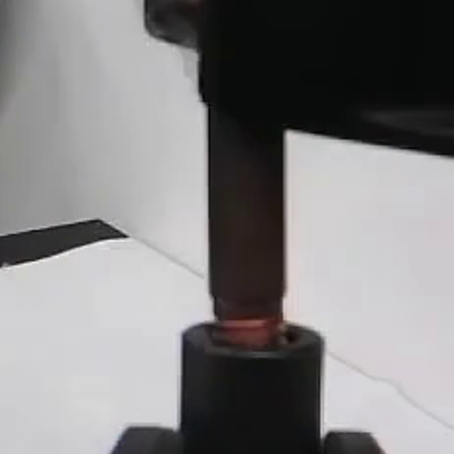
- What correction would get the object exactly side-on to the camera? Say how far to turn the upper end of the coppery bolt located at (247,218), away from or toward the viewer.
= Turn it 20 degrees away from the viewer.
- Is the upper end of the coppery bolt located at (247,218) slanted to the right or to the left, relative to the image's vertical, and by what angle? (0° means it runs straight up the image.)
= 1 degree right.
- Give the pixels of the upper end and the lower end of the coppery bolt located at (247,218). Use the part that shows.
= (248,104) and (246,331)
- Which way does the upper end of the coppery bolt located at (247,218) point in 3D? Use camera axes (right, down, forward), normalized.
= (0.00, -0.94, -0.34)
